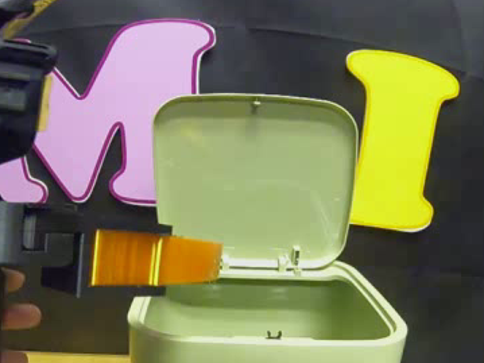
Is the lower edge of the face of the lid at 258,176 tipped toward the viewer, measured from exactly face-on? no
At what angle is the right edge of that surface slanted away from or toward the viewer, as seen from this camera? away by 5°
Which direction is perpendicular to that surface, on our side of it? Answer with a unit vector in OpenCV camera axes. (0.05, 0.24, -0.97)
